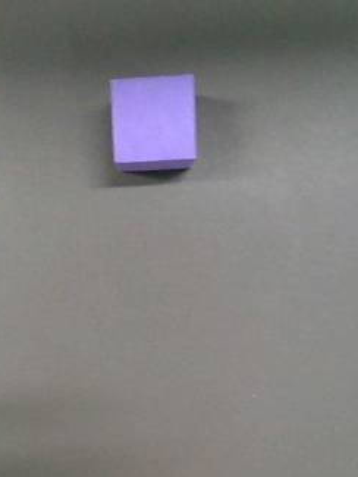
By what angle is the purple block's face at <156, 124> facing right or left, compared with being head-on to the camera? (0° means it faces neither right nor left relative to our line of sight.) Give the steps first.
Normal (right, down, forward): (0.04, 0.00, -1.00)
Result: 0 degrees
